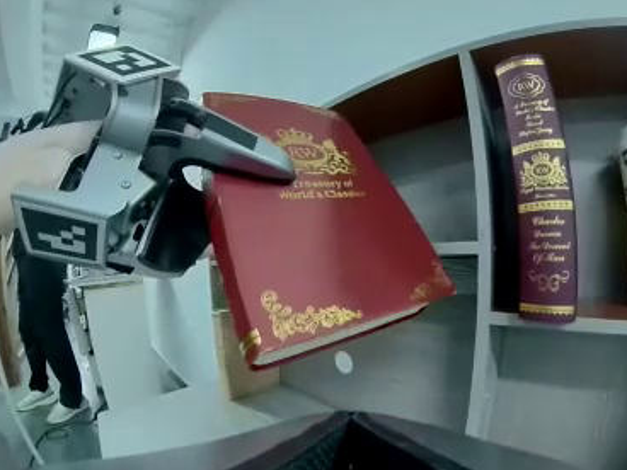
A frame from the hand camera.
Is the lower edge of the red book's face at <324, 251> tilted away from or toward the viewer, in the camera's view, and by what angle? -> toward by 39°
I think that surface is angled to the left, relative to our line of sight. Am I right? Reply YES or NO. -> NO
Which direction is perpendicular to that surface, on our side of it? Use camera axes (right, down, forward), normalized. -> x=0.32, y=-0.63, z=-0.70
